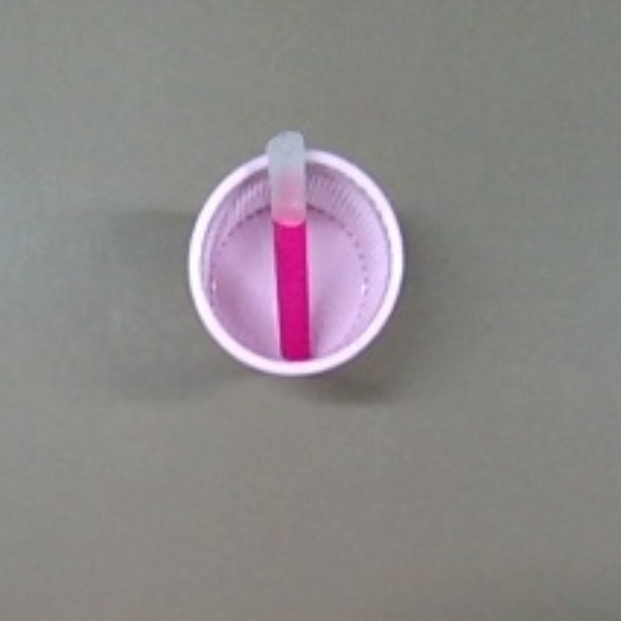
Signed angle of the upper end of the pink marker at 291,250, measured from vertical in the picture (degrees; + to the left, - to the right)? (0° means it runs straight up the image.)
3

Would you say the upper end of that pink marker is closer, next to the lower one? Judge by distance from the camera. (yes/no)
yes

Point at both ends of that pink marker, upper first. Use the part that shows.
285,132 and 295,360

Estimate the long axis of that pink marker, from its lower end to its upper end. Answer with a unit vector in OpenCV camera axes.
x=-0.03, y=-0.67, z=-0.74

